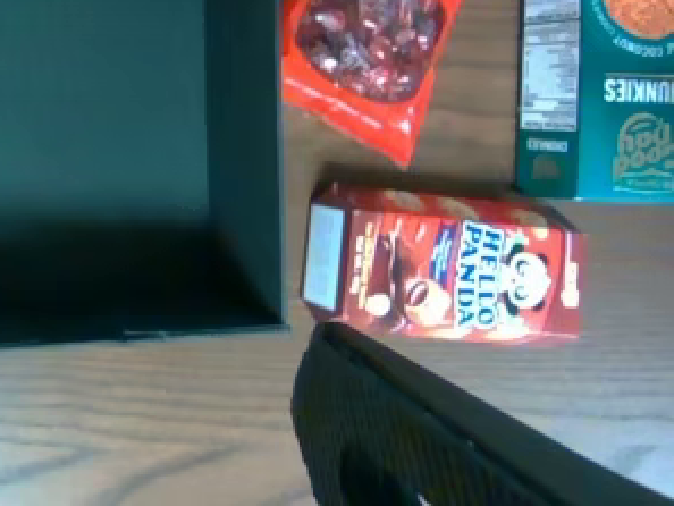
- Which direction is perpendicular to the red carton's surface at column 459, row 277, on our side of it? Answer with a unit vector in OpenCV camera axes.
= [0.55, 0.17, -0.82]
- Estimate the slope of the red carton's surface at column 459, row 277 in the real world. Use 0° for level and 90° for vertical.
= 1 degree.
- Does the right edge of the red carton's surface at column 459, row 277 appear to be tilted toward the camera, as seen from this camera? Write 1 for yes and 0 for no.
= 0
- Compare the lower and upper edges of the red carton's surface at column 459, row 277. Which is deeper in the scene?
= Lower.
